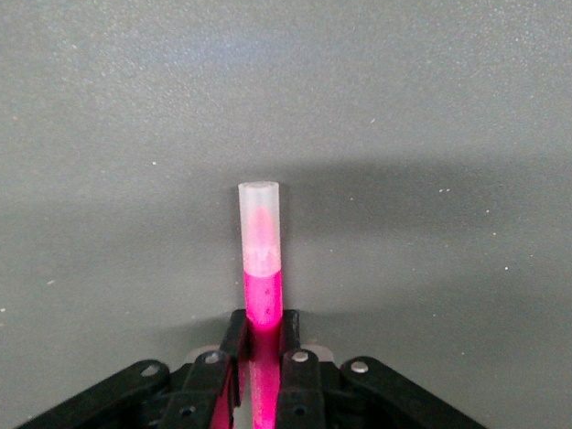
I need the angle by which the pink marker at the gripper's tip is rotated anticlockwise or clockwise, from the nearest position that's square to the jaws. 0 degrees.
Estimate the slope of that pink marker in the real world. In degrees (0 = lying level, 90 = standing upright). 3 degrees.
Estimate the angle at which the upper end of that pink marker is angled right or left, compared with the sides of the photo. 2 degrees left.
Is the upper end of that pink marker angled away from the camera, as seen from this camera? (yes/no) No.
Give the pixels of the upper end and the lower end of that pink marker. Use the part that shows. (258, 182) and (268, 428)
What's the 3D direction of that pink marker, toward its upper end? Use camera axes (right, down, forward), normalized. [-0.02, -0.98, -0.21]
